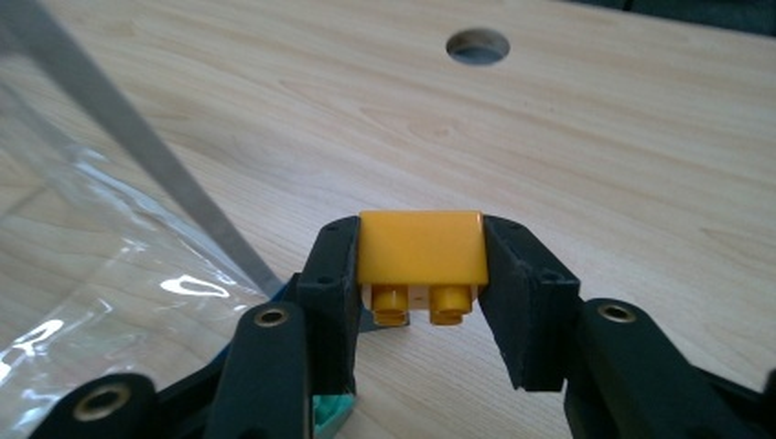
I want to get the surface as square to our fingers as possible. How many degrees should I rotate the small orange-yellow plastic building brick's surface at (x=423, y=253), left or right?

Turn it right by 2 degrees

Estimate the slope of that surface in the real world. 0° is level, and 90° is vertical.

10 degrees

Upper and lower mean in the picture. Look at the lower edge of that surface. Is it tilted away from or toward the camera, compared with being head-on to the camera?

Toward

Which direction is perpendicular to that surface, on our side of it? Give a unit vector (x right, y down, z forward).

(-0.02, -0.39, -0.92)

